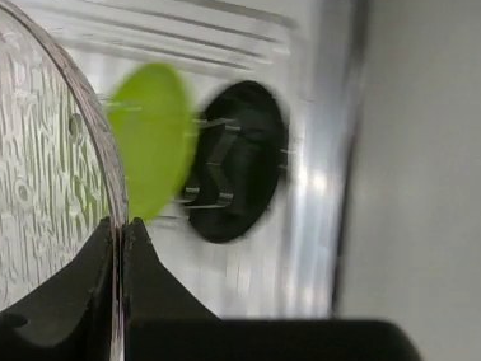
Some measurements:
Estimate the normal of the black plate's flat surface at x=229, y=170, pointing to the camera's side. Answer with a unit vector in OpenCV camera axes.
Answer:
[-0.68, -0.23, -0.70]
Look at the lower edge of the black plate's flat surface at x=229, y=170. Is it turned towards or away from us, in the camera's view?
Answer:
towards
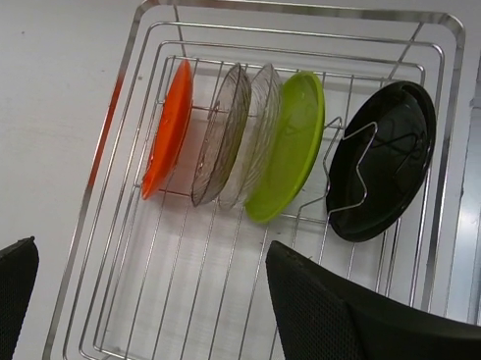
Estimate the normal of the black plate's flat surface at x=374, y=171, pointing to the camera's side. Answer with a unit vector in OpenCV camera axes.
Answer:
[-0.93, -0.26, -0.27]
